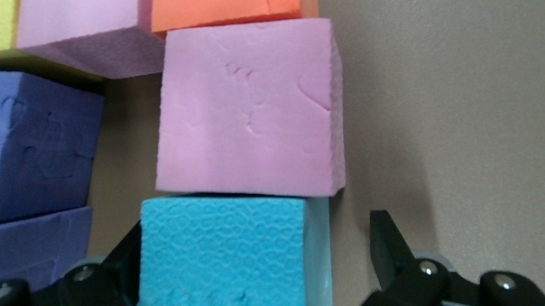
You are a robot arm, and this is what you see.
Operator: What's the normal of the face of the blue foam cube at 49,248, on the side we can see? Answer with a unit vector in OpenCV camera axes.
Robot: (0.99, 0.05, -0.13)
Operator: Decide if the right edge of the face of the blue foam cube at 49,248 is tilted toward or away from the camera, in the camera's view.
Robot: Away.
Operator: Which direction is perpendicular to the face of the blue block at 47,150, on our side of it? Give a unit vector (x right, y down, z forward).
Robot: (0.99, 0.07, -0.14)
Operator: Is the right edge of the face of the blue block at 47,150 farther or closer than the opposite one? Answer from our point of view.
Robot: Farther.
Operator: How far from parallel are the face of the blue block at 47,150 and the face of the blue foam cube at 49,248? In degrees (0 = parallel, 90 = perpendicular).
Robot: 1°.
